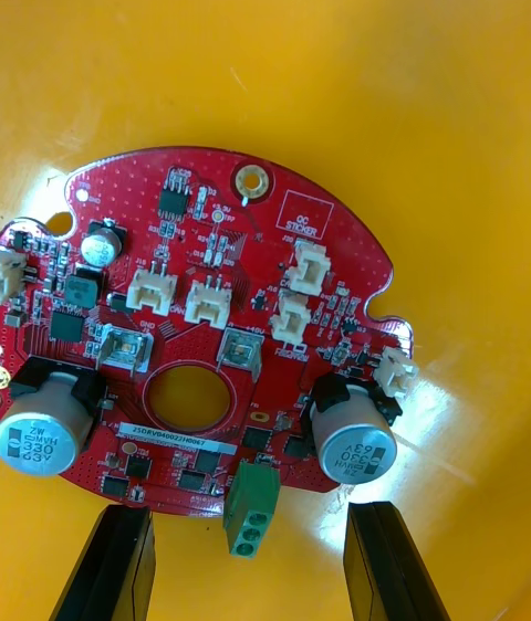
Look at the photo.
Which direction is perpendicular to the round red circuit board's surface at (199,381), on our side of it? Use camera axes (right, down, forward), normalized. x=0.06, y=0.41, z=-0.91
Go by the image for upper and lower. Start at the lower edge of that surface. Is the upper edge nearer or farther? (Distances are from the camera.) nearer
